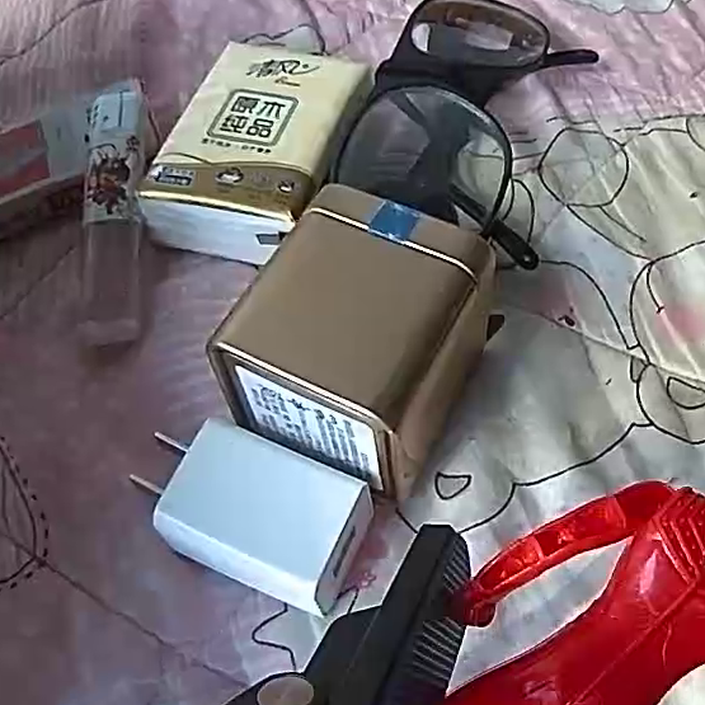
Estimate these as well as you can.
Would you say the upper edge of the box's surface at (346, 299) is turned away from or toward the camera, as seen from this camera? Away.
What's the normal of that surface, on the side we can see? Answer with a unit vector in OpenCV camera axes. x=-0.07, y=-0.53, z=-0.84
